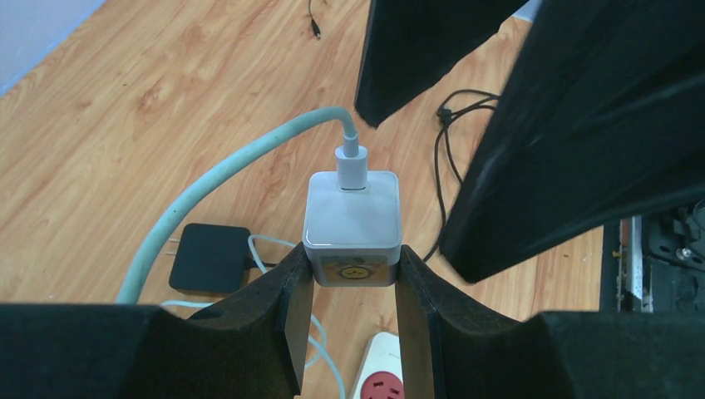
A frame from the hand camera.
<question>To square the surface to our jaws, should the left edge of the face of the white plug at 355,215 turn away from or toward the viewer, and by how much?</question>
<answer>0 degrees</answer>
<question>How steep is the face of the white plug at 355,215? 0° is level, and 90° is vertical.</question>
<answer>10 degrees</answer>
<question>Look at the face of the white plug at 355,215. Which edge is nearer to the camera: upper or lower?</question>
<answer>lower</answer>
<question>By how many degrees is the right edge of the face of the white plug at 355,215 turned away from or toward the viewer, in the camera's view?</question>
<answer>toward by 1 degree</answer>
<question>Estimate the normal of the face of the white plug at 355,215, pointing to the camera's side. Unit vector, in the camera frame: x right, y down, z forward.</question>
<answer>x=-0.02, y=-0.57, z=-0.82</answer>
